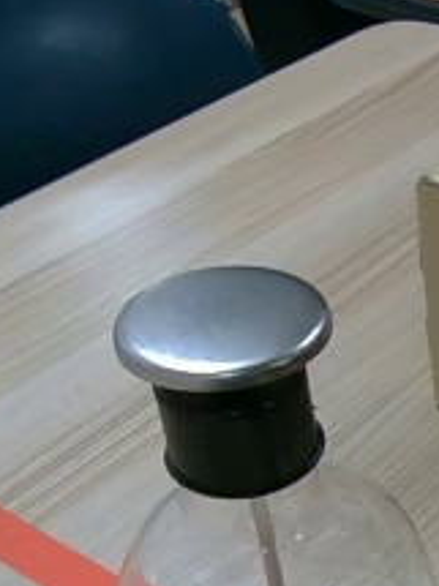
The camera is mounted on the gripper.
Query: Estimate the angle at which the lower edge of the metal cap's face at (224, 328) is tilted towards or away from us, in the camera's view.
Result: towards us by 57 degrees
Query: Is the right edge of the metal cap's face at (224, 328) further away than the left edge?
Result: no
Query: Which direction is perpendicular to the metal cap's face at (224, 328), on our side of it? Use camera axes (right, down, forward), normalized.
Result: x=-0.15, y=-0.85, z=-0.51
